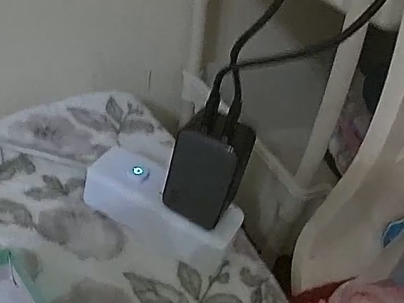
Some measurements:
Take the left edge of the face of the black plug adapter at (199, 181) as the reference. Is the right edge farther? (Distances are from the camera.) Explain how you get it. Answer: Normal (right, down, forward): [-0.34, 0.48, -0.81]
Result: no
